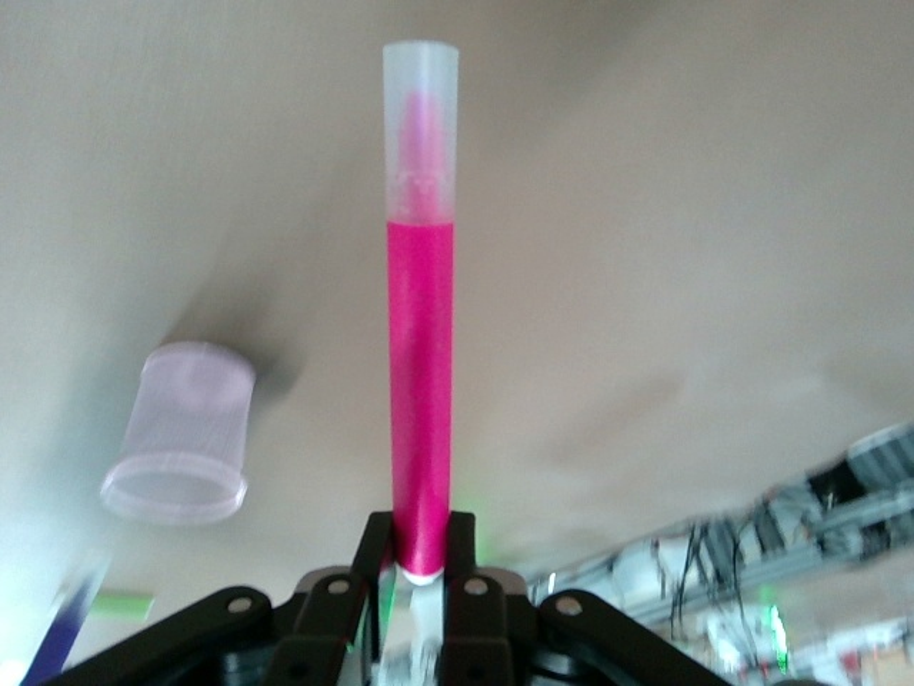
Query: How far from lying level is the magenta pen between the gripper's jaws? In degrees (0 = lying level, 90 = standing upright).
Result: 31°.
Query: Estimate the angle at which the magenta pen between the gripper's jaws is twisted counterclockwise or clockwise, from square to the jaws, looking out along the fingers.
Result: Clockwise by 2°.
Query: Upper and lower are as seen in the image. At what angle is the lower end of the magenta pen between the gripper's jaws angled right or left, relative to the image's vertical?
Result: 0°.
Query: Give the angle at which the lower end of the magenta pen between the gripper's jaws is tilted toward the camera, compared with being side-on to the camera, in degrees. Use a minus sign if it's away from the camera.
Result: -22
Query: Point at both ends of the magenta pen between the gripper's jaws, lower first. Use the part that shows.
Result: (420, 584) and (424, 42)
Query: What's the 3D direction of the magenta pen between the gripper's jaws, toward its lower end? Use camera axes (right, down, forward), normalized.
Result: x=-0.03, y=0.94, z=0.34
